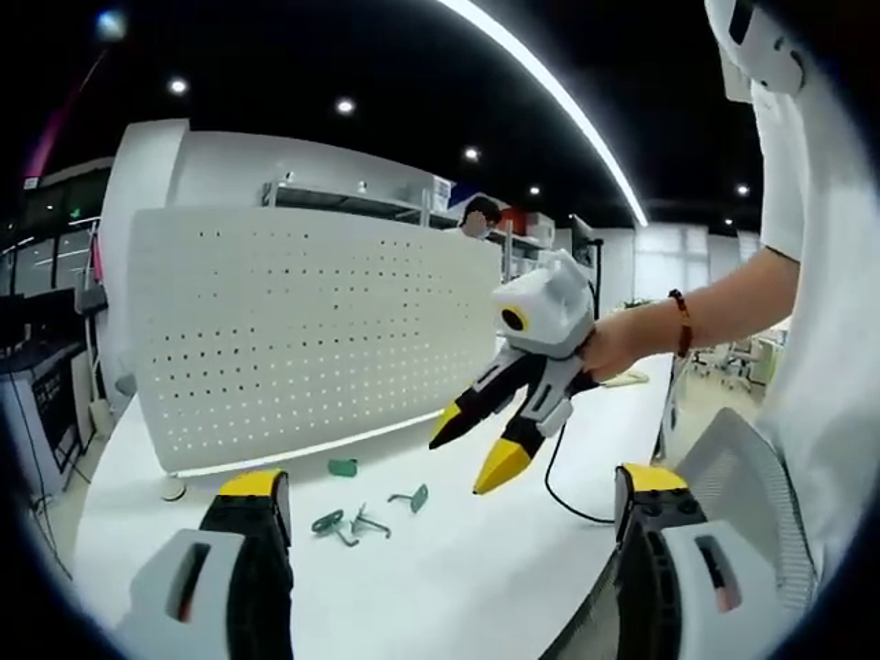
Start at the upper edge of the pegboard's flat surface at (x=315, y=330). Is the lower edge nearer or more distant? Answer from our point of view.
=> More distant.
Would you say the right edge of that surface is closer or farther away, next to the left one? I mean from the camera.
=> Farther away.
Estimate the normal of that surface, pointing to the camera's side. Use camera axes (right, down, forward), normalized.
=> (0.67, 0.14, -0.73)
